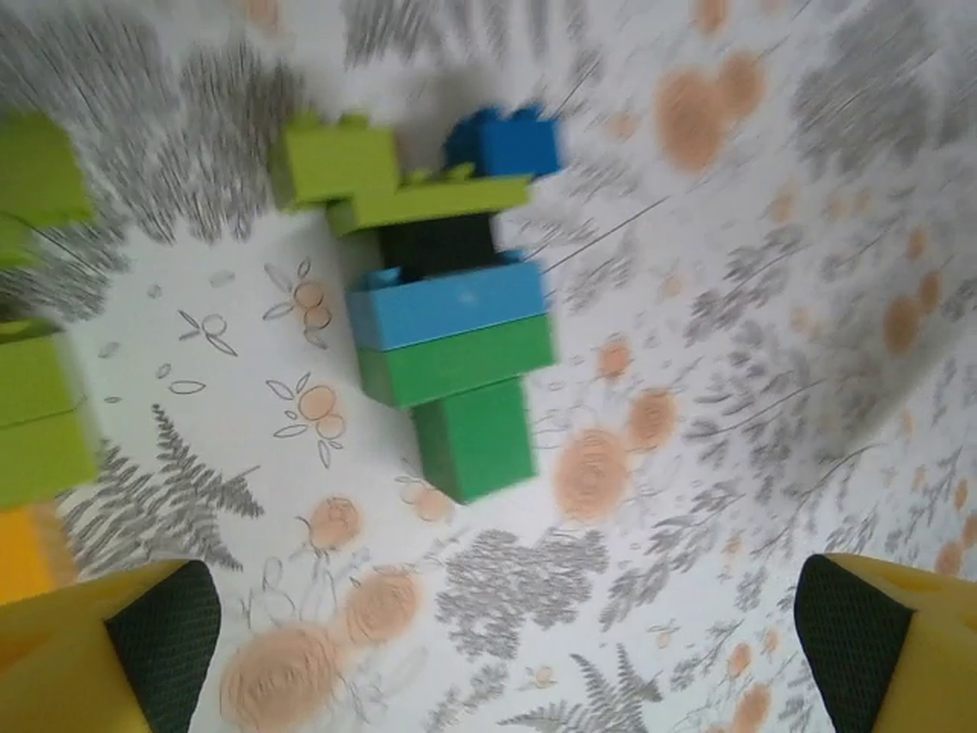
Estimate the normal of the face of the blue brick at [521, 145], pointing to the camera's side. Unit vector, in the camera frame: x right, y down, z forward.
x=0.45, y=0.06, z=-0.89
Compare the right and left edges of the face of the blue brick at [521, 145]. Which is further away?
right
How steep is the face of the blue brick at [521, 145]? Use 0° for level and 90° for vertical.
2 degrees
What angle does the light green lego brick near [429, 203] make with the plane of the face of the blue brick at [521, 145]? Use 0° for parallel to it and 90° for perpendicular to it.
0 degrees
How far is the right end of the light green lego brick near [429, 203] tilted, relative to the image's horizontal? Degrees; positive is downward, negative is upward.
-8
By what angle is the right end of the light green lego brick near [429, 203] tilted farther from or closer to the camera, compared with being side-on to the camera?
farther by 24 degrees
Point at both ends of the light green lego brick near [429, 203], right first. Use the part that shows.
[530, 188] and [327, 218]
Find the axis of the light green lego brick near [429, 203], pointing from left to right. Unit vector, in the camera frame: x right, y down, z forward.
x=0.87, y=-0.25, z=0.43
